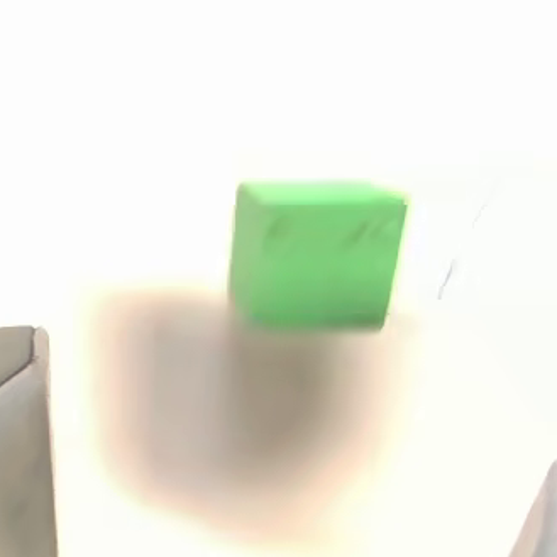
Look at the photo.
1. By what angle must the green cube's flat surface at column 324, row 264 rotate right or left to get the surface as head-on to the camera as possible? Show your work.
Normal (right, down, forward): [0.21, 0.26, -0.94]
Result: turn it 16° left
